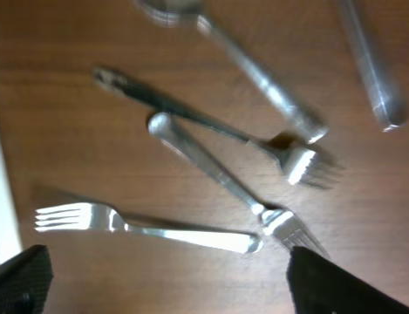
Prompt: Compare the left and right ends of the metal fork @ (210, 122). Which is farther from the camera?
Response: the right end

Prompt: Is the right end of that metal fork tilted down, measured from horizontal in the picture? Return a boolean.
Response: true

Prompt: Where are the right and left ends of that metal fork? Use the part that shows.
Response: (336, 177) and (93, 71)

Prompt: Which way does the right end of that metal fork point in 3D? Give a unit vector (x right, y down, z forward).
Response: (0.89, 0.37, 0.28)

